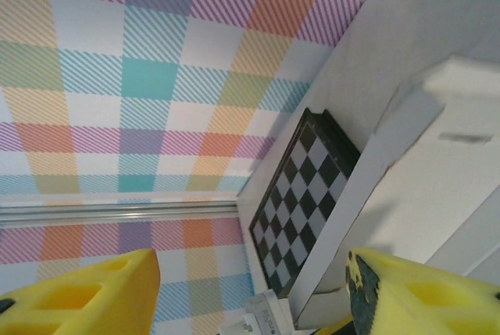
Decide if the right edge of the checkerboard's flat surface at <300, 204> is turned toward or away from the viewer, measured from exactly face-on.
toward
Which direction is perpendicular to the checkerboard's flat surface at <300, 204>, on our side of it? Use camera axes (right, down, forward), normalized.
(-0.92, -0.01, -0.40)
